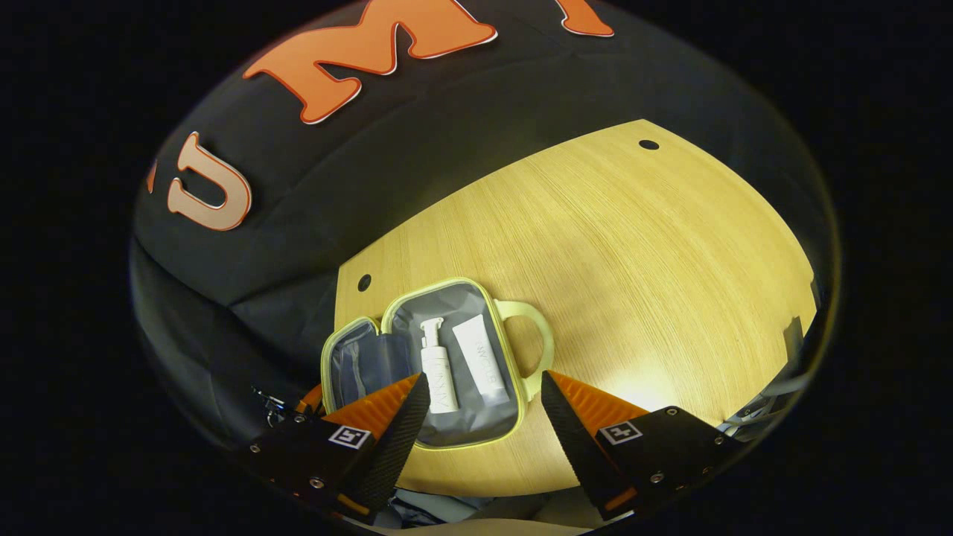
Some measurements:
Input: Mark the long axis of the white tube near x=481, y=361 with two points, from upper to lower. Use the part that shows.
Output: x=466, y=318 and x=498, y=404
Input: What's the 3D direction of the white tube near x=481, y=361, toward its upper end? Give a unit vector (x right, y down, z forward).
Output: x=-0.29, y=-0.80, z=0.53
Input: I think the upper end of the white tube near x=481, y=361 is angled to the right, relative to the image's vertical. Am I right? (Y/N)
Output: N
